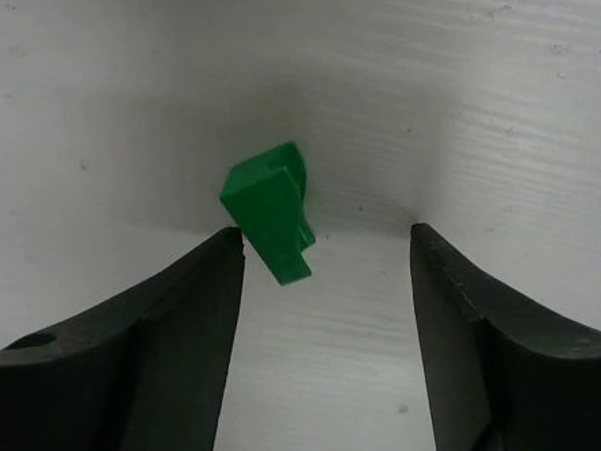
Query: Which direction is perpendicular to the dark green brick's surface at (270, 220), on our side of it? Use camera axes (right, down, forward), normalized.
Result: x=-0.06, y=0.54, z=-0.84
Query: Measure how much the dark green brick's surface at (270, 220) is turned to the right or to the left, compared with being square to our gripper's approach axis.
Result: To the right by 1°
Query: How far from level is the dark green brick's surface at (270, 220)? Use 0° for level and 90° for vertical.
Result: 3°
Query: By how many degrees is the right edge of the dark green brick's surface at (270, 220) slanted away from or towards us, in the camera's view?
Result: Towards us by 7°
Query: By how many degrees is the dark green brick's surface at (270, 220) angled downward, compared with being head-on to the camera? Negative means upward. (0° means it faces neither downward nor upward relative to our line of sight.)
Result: 32
